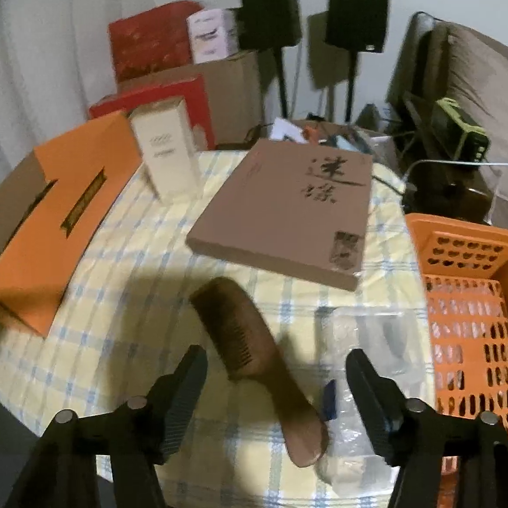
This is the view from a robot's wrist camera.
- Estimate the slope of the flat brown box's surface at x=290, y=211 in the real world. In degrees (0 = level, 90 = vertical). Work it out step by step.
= Normal (right, down, forward): [-0.10, -0.62, -0.77]
Up: [-0.09, -0.65, -0.75]
Result: 2 deg
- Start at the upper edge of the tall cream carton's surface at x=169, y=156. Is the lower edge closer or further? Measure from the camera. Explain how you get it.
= Normal (right, down, forward): [0.08, 0.78, -0.62]
Result: Further
